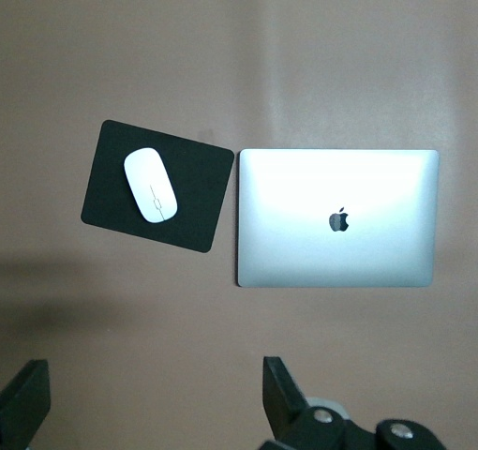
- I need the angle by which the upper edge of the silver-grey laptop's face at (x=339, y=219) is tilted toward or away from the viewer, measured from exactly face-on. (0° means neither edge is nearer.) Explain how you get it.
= Normal (right, down, forward): x=0.15, y=0.07, z=-0.99
Result: 3 degrees toward
